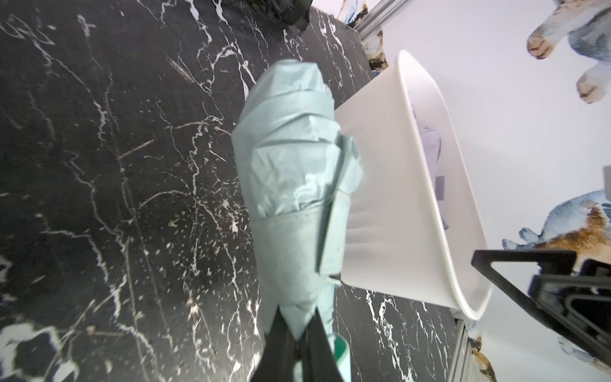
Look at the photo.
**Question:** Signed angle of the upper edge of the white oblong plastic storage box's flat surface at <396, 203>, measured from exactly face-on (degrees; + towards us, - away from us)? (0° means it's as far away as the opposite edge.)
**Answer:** 5

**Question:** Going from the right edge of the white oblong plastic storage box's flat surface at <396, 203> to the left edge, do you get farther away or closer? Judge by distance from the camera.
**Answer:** Farther away

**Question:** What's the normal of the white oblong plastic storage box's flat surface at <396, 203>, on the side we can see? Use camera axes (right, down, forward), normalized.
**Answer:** x=-0.80, y=0.04, z=-0.60

